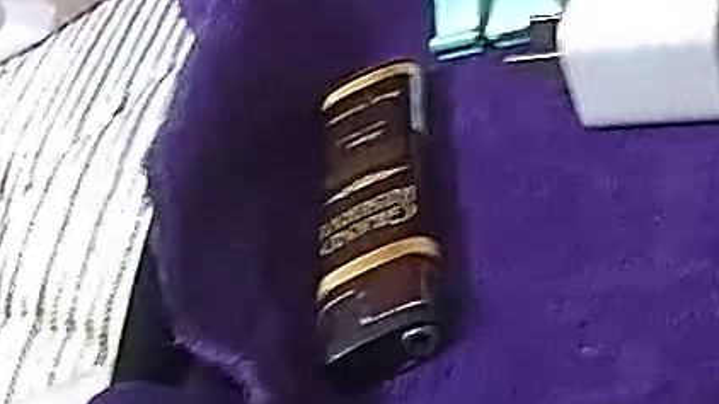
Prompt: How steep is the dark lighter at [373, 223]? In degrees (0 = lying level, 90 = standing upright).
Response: 1 deg

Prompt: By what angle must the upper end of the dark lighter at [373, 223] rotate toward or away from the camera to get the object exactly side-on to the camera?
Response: Turn it toward the camera by 50 deg

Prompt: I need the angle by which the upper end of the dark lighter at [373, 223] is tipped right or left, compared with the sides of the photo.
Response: Left by 2 deg

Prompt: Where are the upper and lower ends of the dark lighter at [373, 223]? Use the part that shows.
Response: [372, 61] and [384, 385]

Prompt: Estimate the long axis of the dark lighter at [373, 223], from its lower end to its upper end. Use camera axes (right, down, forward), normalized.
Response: [-0.03, -0.64, 0.77]

